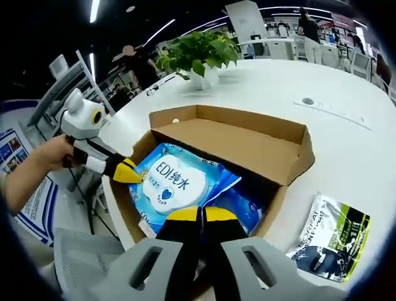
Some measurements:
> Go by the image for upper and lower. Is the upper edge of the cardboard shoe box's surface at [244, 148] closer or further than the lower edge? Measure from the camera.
Further.
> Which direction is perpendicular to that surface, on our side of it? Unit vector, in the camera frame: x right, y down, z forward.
x=-0.02, y=-0.90, z=-0.43
